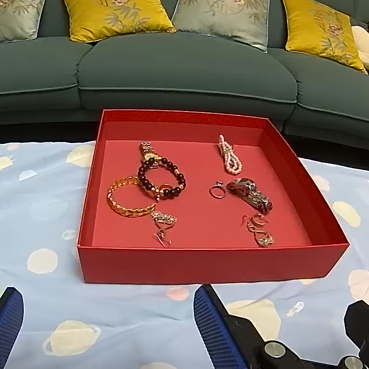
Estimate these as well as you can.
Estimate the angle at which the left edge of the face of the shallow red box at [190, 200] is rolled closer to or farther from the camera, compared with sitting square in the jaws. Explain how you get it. Normal (right, down, forward): [0.13, -0.77, -0.62]
Line between the fingertips: [0.97, 0.02, 0.26]
Result: 3° farther
